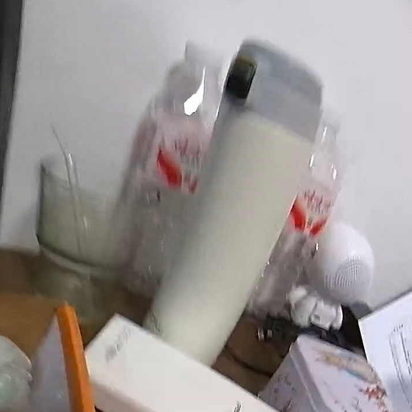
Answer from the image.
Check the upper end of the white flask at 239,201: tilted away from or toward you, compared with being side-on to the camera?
Toward.
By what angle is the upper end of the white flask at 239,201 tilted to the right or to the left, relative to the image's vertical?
Right by 16 degrees.
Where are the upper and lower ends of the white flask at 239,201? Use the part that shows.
271,45 and 184,353
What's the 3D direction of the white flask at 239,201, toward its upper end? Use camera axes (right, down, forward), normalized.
x=0.29, y=-0.91, z=-0.30
